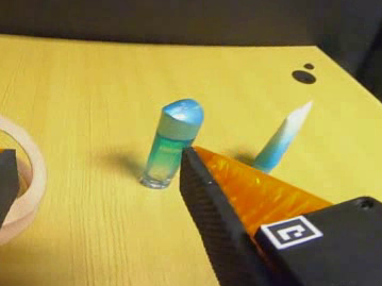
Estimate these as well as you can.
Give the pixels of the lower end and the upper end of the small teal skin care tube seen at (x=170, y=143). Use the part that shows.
(x=152, y=188) and (x=187, y=98)
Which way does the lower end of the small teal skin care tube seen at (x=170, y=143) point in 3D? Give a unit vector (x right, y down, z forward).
[-0.22, 0.62, 0.75]
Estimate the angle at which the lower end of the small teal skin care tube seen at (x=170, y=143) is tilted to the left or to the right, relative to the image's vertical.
to the left by 21 deg
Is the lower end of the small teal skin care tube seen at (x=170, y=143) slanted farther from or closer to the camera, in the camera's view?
farther from the camera
